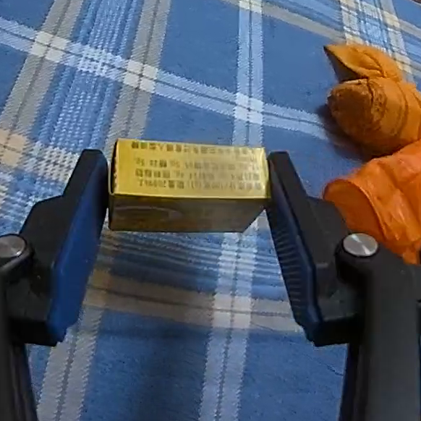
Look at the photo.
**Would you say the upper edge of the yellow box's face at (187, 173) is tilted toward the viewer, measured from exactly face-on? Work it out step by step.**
Normal (right, down, forward): x=0.26, y=-0.25, z=-0.93
Result: no

